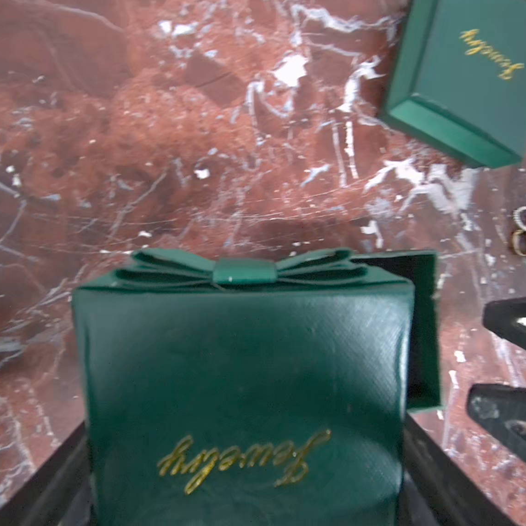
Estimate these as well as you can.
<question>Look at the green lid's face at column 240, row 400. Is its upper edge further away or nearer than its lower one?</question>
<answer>Nearer</answer>
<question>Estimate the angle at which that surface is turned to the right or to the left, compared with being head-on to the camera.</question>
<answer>0 deg</answer>
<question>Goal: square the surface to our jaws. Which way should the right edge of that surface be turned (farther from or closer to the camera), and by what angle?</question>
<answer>Turn it 3 deg closer to the camera</answer>
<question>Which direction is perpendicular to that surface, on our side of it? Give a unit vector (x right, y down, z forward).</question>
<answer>x=0.07, y=0.17, z=-0.98</answer>
